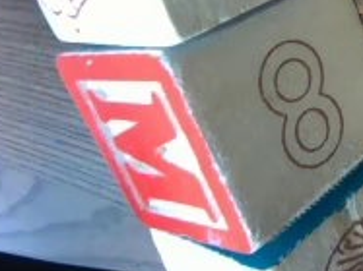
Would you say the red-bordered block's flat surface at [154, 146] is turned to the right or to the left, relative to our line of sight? to the left
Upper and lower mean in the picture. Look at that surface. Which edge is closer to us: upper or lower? the upper edge
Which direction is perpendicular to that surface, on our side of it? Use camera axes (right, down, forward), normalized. [-0.76, 0.51, -0.40]
